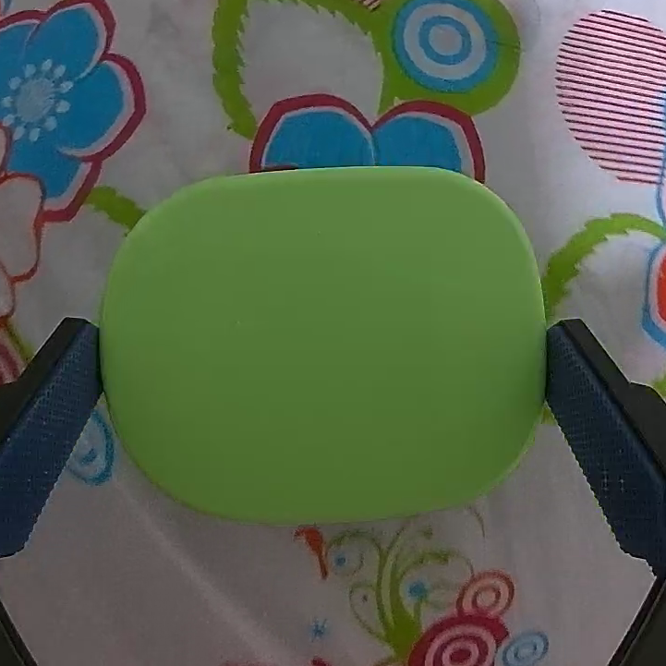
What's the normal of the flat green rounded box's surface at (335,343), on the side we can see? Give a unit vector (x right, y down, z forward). x=0.01, y=0.05, z=-1.00
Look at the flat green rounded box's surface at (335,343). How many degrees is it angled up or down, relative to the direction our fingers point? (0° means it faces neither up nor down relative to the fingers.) Up by 28 degrees.
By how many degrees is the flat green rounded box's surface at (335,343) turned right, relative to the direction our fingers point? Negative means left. -1
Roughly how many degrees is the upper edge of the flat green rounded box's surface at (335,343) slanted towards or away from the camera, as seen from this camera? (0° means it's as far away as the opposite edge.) Towards by 4 degrees.
